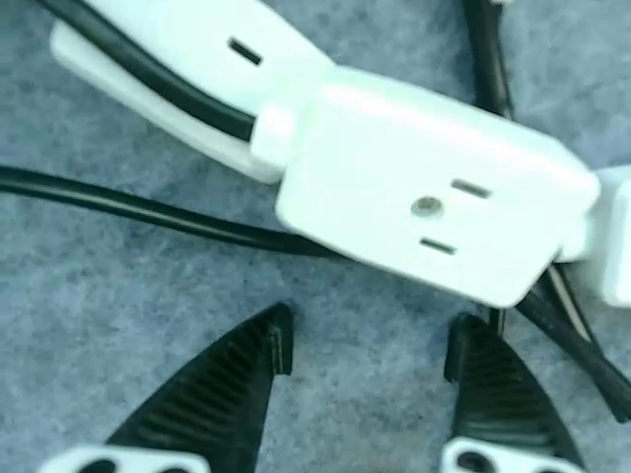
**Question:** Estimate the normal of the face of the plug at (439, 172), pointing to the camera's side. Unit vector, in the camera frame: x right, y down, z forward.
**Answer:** x=-0.10, y=0.44, z=-0.89

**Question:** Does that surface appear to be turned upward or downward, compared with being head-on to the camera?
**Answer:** Down.

